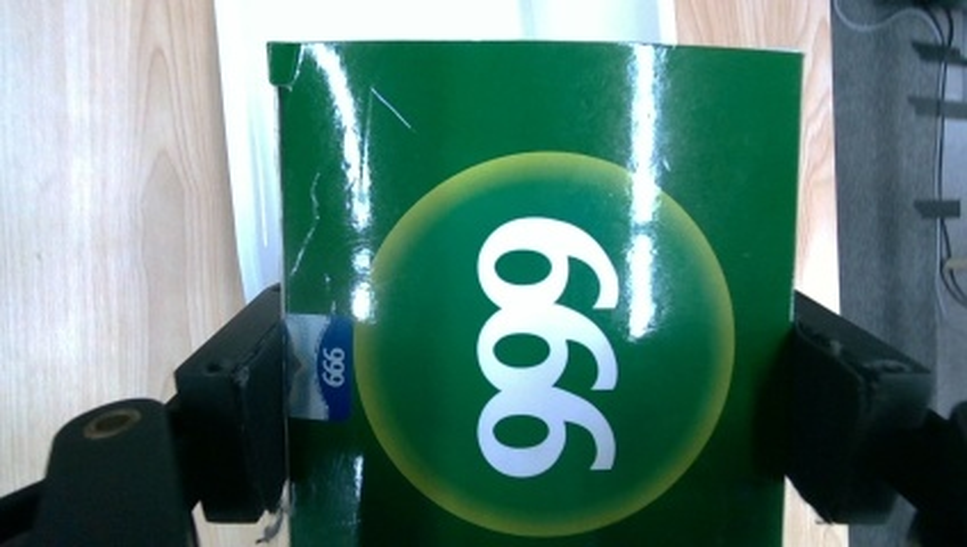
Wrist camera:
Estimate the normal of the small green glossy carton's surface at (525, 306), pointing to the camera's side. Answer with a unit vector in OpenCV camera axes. [0.01, 0.09, -1.00]
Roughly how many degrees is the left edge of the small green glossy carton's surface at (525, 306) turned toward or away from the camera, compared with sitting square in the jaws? 0 degrees
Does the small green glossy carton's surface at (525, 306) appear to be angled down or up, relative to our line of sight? down
